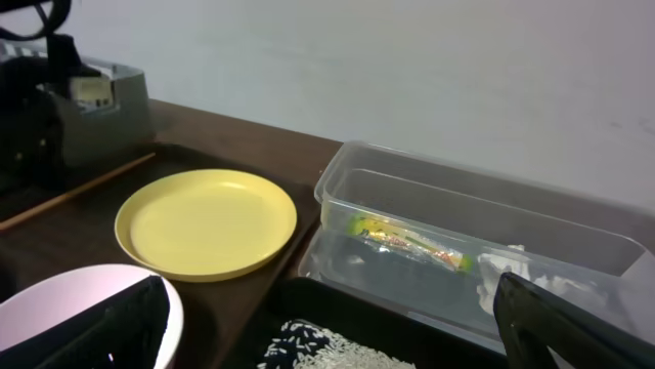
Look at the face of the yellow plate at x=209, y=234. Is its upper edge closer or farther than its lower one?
Farther.
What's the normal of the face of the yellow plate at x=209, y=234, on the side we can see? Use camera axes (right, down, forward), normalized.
[0.12, -0.85, -0.52]
